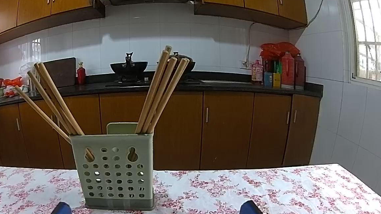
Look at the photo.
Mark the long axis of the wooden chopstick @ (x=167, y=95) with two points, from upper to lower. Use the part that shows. (x=186, y=58) and (x=148, y=133)
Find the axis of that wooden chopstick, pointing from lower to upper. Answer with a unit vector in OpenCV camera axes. x=0.47, y=-0.80, z=-0.37
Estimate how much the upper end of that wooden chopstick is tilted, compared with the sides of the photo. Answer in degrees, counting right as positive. 27
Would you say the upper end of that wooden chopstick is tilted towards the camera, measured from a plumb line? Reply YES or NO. YES
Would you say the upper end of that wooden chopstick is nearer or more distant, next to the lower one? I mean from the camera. Nearer
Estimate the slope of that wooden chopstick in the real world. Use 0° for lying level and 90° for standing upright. 61°
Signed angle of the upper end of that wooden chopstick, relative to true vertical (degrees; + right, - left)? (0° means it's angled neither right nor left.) 25
